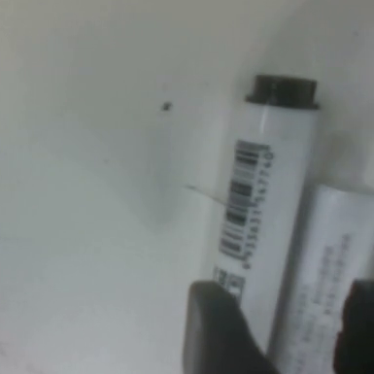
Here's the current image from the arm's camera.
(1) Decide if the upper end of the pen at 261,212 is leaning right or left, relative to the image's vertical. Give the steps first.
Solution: Ends: upper 282,75; lower 240,346
Result: right
